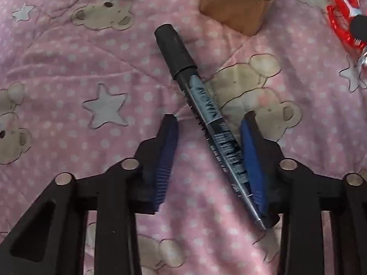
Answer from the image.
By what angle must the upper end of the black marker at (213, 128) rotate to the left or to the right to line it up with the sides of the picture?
turn it right by 26 deg
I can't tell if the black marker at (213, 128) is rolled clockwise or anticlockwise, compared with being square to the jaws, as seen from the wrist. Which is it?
anticlockwise
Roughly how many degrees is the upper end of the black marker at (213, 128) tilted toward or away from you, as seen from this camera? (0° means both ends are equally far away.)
away by 8 deg
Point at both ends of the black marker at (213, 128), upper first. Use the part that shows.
(164, 24) and (265, 229)
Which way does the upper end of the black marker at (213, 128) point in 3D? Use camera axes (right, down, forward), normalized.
(-0.40, -0.91, 0.13)
